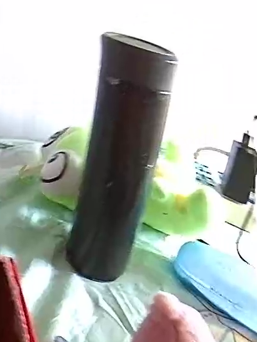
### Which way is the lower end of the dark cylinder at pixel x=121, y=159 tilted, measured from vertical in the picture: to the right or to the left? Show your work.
Ends: lower x=88, y=278; upper x=142, y=40
Result: To the left

